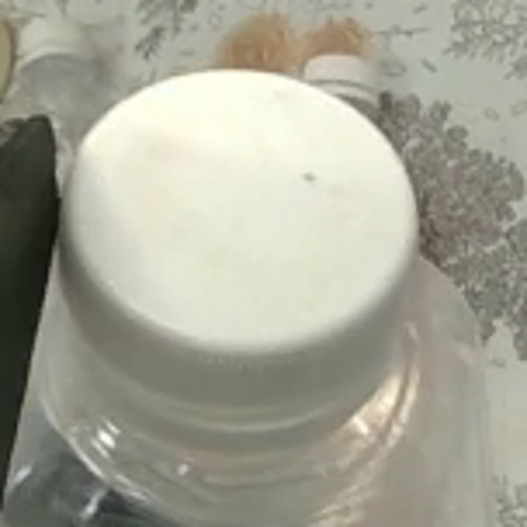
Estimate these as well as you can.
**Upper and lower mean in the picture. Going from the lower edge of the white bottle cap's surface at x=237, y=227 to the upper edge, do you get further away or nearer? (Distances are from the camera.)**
further away

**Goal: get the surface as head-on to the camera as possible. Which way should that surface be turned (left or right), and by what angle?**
turn it 3 degrees left

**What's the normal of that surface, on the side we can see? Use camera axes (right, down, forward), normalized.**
[0.06, -0.50, -0.86]

